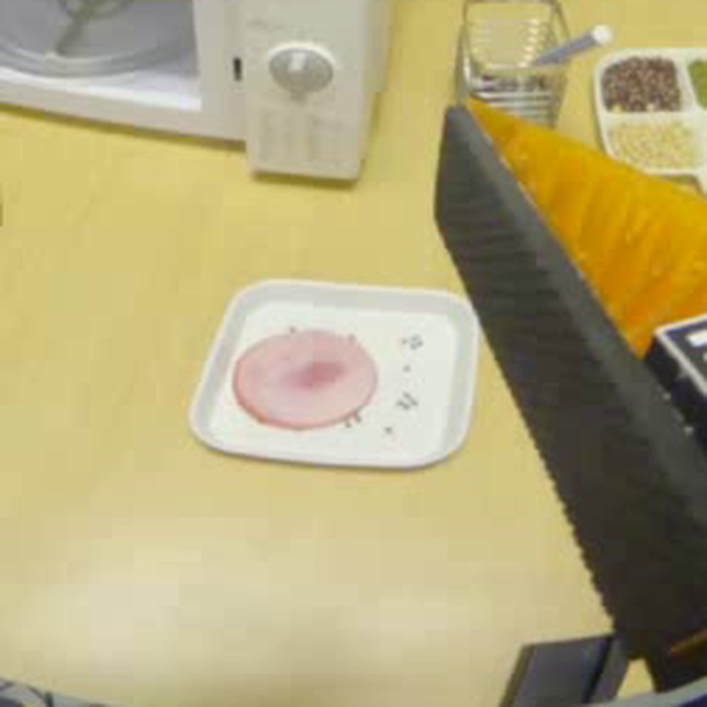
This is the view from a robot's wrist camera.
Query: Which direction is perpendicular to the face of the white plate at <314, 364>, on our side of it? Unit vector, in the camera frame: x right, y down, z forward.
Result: [0.11, -0.45, -0.89]
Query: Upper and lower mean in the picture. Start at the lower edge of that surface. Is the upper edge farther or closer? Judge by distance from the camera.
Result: Farther.
